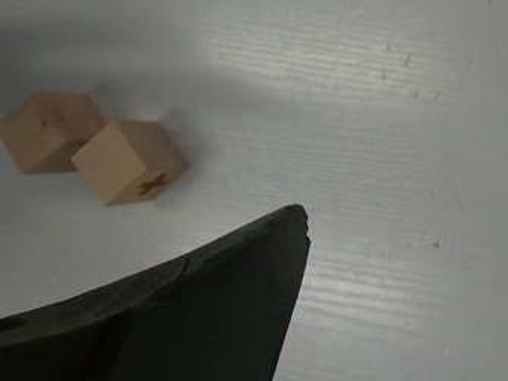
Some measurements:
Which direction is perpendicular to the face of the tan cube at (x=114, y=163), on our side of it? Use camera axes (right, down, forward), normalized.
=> x=-0.50, y=0.06, z=-0.86
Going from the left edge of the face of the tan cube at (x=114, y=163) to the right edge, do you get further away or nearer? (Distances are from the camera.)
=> Nearer.
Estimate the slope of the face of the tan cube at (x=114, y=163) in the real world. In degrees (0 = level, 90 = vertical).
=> 0°.
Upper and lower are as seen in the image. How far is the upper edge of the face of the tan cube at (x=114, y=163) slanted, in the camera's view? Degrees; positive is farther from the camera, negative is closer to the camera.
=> -2
